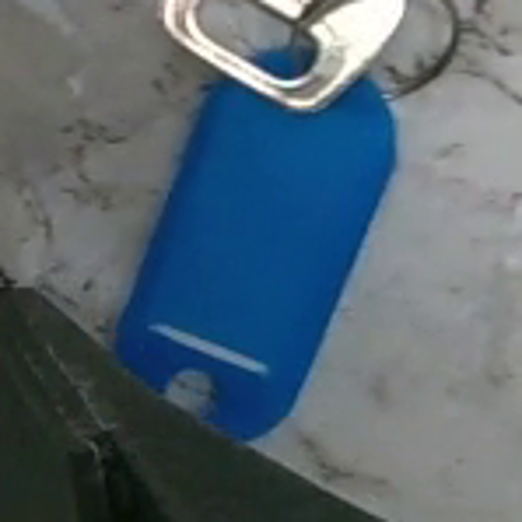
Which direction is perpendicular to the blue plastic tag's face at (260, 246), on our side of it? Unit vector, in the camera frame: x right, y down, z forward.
(0.03, 0.20, -0.98)

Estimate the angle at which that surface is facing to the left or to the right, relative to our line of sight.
2° right

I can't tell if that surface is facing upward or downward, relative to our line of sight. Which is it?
down

